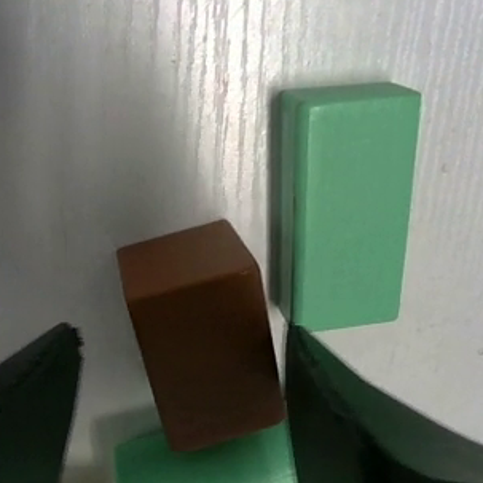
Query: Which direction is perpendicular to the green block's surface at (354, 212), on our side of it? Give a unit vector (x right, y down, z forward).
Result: x=0.25, y=0.38, z=-0.89
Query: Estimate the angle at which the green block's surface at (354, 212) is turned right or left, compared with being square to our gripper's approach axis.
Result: right by 13 degrees
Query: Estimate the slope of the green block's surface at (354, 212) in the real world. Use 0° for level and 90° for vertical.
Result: 0 degrees
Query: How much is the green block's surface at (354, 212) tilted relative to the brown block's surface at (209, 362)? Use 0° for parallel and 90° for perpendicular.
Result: 1 degree
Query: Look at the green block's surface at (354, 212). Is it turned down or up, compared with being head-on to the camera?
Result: down
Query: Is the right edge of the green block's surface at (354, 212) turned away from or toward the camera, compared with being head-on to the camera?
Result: away
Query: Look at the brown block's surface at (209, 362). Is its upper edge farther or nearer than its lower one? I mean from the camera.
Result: nearer
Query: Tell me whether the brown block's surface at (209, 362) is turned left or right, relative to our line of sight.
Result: right
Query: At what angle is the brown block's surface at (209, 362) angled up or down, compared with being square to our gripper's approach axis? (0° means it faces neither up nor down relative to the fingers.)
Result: up by 27 degrees
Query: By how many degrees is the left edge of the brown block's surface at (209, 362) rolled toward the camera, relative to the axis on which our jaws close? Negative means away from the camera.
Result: 11
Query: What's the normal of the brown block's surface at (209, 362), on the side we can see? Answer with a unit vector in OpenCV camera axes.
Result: x=0.24, y=0.36, z=-0.90
